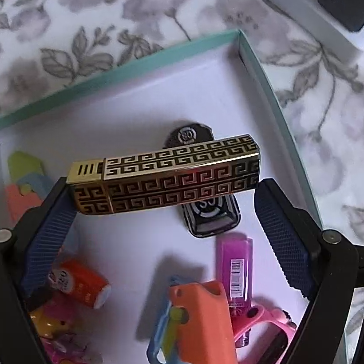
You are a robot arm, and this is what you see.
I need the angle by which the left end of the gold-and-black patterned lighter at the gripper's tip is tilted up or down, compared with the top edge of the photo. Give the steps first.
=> Ends: left x=68, y=195; right x=260, y=157
Result: 11 deg down
